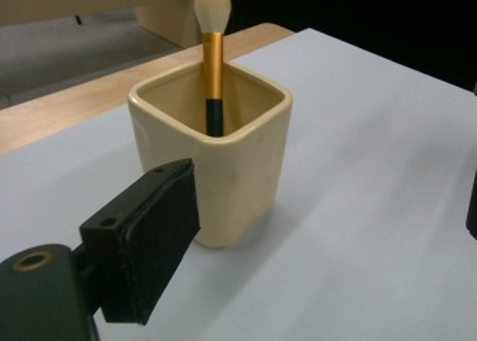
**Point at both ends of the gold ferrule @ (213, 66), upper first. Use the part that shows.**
(212, 32) and (214, 98)

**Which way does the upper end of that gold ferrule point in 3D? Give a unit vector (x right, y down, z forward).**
(-0.01, -0.99, -0.17)

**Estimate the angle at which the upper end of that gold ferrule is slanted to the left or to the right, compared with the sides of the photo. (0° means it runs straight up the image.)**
1 degree left

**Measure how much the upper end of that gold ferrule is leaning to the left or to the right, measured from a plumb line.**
0 degrees

